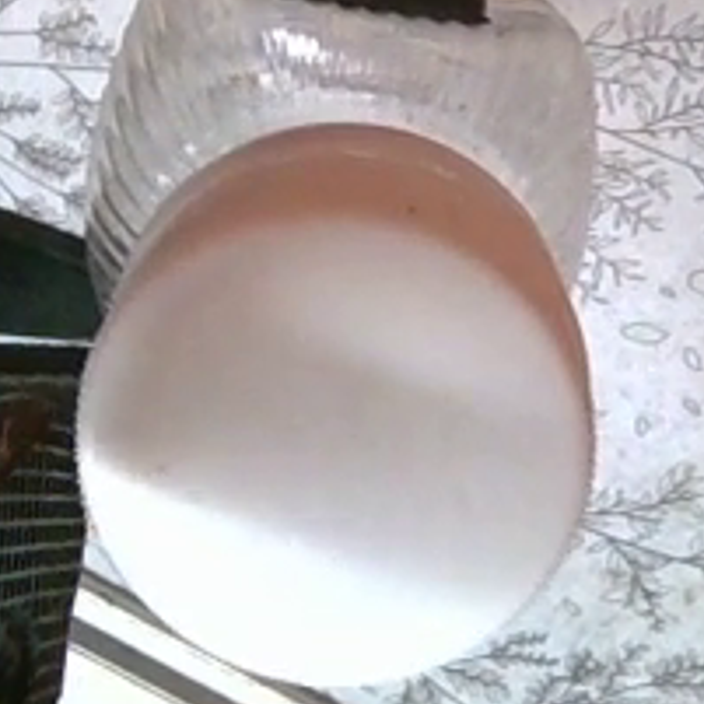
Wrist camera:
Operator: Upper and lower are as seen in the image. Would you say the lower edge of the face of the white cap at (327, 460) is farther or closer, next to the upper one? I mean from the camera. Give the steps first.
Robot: Normal (right, down, forward): [-0.01, 0.37, -0.93]
Result: farther
